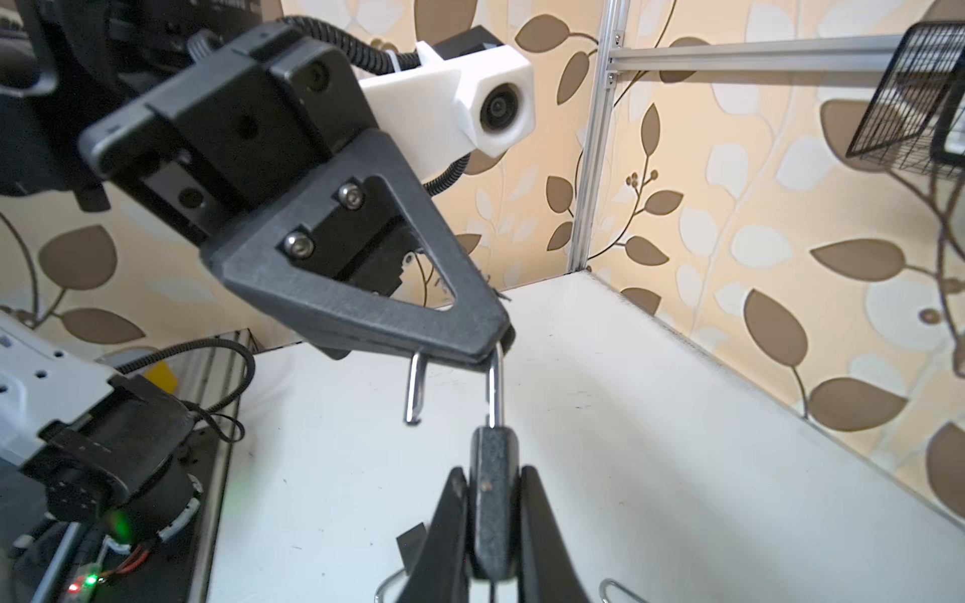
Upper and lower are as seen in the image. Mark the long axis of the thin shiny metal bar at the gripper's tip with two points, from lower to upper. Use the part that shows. 495,427 and 496,342
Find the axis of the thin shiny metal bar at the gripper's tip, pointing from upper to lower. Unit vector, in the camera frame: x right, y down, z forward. [-0.03, 0.97, -0.26]
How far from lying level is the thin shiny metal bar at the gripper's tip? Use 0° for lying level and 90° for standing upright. 43°
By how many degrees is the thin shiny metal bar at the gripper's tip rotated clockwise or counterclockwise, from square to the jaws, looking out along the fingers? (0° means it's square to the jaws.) clockwise by 2°
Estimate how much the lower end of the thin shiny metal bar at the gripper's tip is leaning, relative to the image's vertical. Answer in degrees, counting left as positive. 1
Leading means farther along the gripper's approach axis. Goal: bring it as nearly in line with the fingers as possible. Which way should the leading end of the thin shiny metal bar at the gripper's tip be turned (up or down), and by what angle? turn it down by 47°
